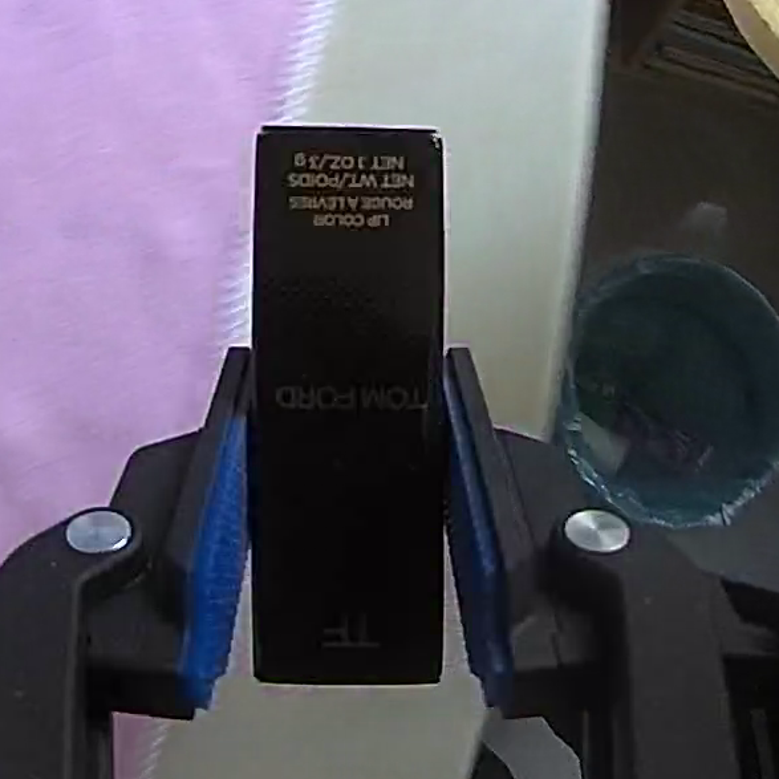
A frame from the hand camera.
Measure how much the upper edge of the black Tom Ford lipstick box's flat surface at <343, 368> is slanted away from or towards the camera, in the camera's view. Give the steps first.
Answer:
Normal (right, down, forward): [0.08, 0.08, -0.99]
Result: 3 deg towards the camera.
